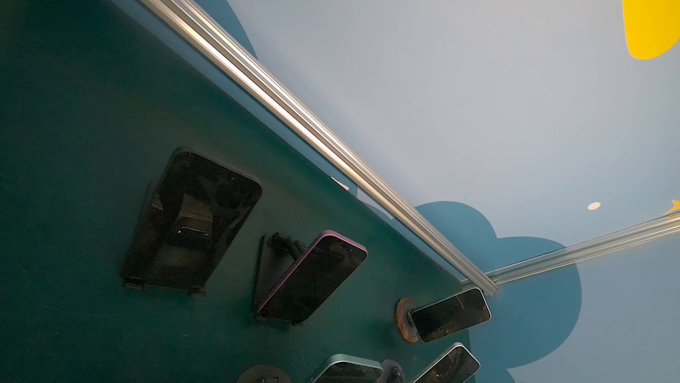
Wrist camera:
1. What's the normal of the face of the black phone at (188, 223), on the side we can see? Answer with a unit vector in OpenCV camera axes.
[0.28, 0.56, -0.78]
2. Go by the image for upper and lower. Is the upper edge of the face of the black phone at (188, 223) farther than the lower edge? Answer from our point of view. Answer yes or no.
No.
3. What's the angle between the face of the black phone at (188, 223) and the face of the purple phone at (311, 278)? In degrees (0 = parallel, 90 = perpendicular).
5 degrees.
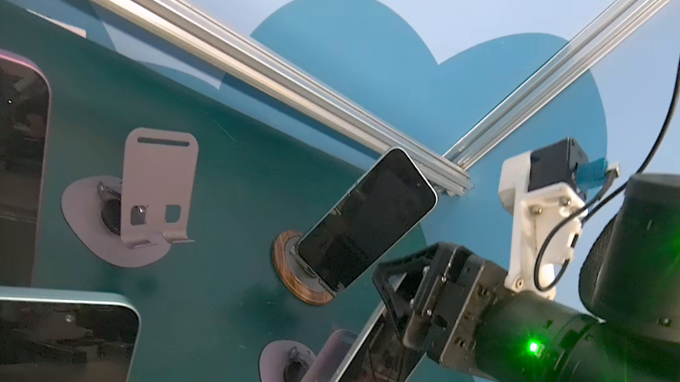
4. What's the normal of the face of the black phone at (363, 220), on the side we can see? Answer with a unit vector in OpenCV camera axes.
[0.02, 0.27, -0.96]
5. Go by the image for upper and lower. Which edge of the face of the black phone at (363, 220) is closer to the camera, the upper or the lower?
The upper edge.
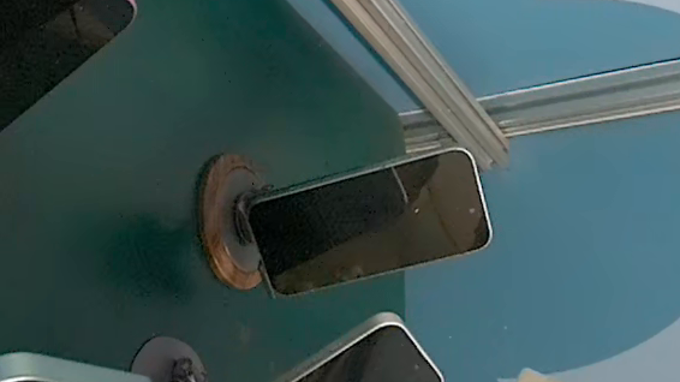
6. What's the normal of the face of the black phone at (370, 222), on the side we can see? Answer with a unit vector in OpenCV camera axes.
[0.01, 0.49, -0.87]
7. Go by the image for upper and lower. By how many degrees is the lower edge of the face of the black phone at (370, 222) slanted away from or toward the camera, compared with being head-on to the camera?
31 degrees away from the camera.
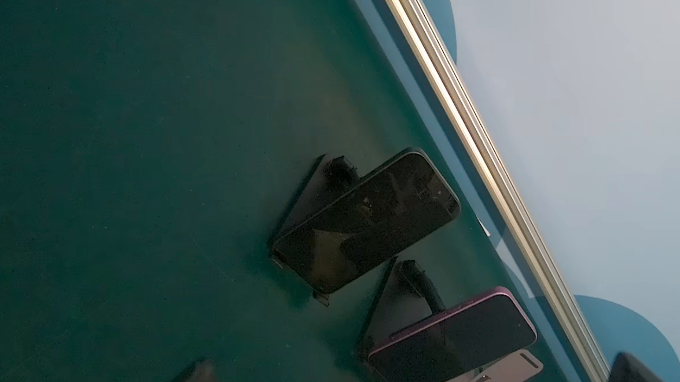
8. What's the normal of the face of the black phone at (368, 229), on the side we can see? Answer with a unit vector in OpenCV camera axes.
[-0.09, 0.58, -0.81]
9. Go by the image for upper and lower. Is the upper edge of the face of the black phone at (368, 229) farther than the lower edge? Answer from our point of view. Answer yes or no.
No.
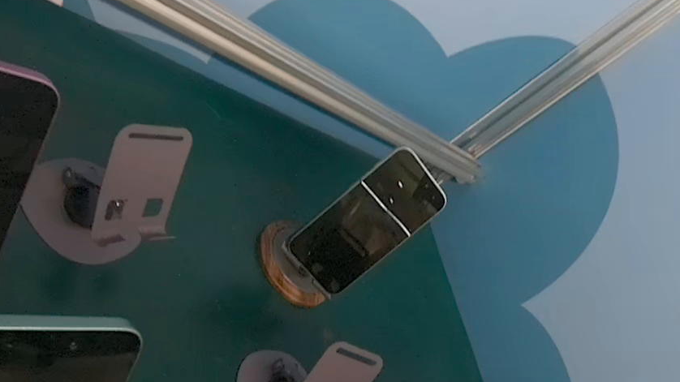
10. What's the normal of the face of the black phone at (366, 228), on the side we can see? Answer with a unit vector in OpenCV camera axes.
[0.01, 0.33, -0.94]
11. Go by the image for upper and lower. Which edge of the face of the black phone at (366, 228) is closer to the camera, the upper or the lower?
The upper edge.
